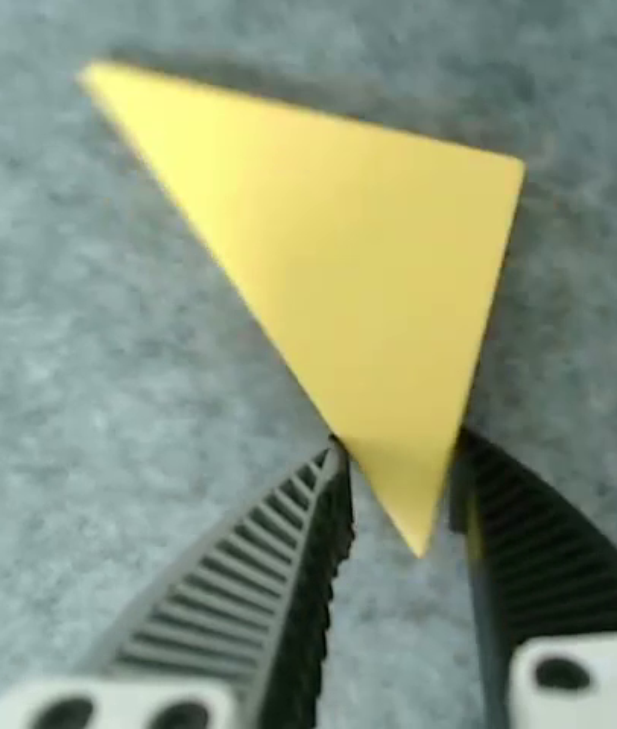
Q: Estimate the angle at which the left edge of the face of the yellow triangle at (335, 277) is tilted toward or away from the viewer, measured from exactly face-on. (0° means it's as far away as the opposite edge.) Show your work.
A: Normal (right, down, forward): [-0.16, 0.24, -0.96]
Result: 7° away from the viewer.
